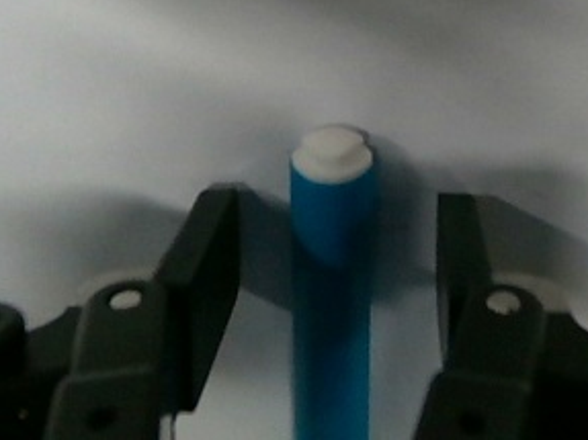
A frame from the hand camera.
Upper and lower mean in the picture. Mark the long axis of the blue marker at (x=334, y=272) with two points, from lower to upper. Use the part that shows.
(x=329, y=439) and (x=338, y=125)
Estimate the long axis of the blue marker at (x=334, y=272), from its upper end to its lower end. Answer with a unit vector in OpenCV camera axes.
x=0.00, y=0.87, z=0.50
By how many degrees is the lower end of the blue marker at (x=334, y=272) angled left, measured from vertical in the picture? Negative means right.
2
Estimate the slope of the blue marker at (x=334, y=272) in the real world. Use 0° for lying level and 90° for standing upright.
0°.
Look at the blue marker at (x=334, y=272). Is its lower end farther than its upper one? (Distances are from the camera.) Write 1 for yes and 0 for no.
1
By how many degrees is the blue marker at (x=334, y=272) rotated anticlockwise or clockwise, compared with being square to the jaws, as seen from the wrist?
Clockwise by 3°.
